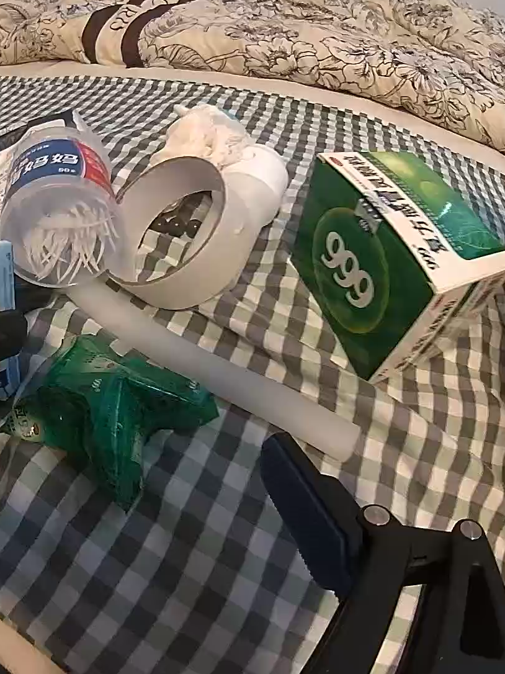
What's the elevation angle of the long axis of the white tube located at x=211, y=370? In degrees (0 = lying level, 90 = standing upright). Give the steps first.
Ends: right x=354, y=450; left x=65, y=289
Axis, left to right (right, down, forward): [0.88, 0.44, -0.20]
Up: [0.15, -0.60, -0.79]
Result: 2°
